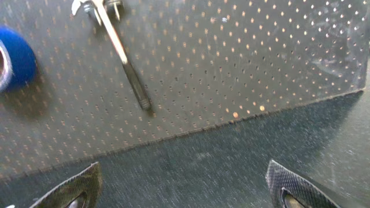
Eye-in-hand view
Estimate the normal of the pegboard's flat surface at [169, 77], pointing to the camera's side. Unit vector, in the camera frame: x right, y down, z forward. (0.11, 0.32, -0.94)
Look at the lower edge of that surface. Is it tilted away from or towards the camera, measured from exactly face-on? away
